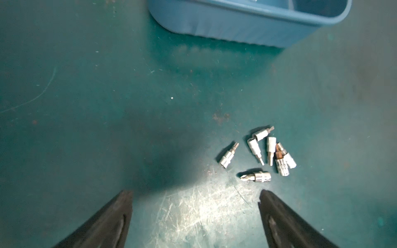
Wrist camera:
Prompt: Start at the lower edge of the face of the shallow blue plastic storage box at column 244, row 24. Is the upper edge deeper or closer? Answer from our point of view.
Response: closer

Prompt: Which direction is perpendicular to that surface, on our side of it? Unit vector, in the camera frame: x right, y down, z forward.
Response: (0.00, 1.00, 0.04)

